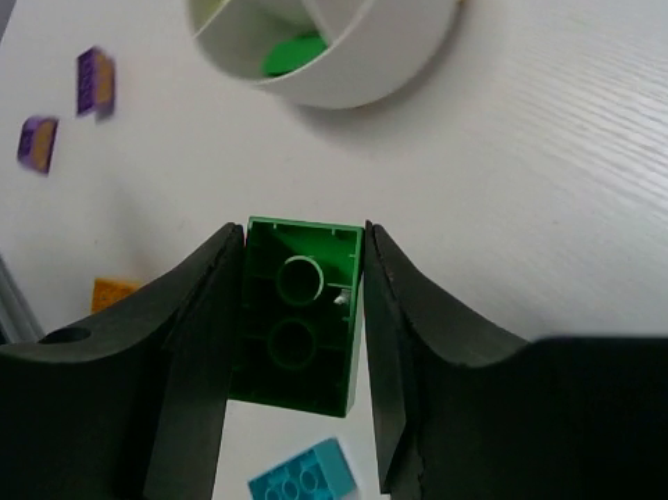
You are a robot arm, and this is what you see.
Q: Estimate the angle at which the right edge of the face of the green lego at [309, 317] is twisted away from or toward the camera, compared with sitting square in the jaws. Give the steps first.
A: Normal (right, down, forward): x=-0.12, y=-0.14, z=-0.98
Line between the fingertips: x=1.00, y=0.01, z=0.01
Result: 8 deg toward
